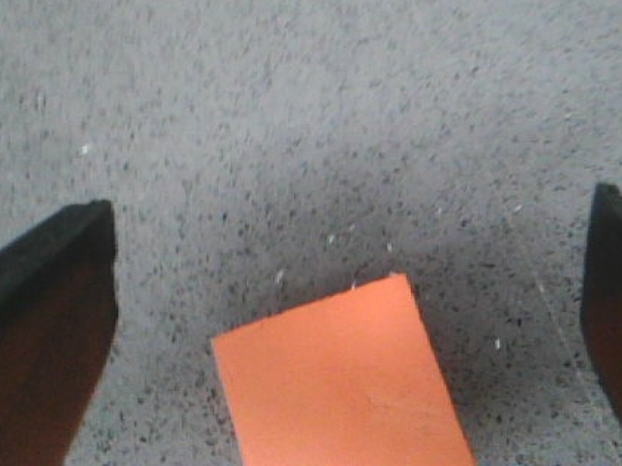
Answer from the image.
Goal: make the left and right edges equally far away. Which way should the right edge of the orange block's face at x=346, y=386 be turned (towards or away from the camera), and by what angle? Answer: turn it towards the camera by 2 degrees
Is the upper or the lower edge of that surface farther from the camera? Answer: upper
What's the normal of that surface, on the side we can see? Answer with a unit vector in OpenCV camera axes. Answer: x=0.00, y=-0.33, z=-0.94
